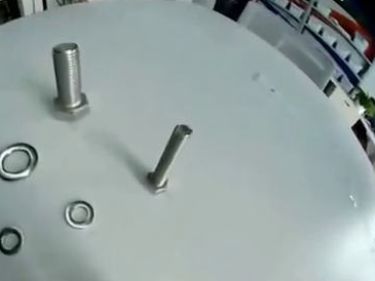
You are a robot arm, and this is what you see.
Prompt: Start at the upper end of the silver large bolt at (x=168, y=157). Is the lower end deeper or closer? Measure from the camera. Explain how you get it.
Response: Ends: lower (x=152, y=191); upper (x=183, y=124)
Axis, upper to lower (right, down, forward): (-0.35, 0.64, 0.68)
Result: Deeper

